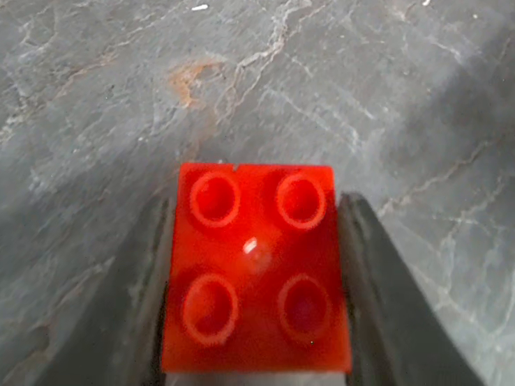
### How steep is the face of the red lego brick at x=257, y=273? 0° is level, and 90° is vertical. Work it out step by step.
Normal (right, down, forward): (0.03, -0.24, -0.97)
Up: (0.12, -0.25, -0.96)
Result: 5 degrees

